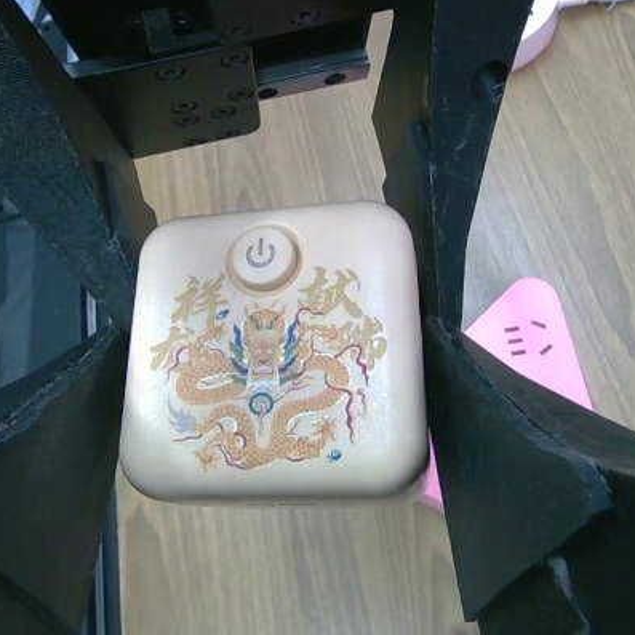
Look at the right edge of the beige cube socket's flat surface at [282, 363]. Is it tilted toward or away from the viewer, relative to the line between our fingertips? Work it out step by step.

Normal (right, down, forward): x=-0.14, y=-0.29, z=-0.95
Line between the fingertips: x=1.00, y=-0.01, z=0.02
Result: Toward.

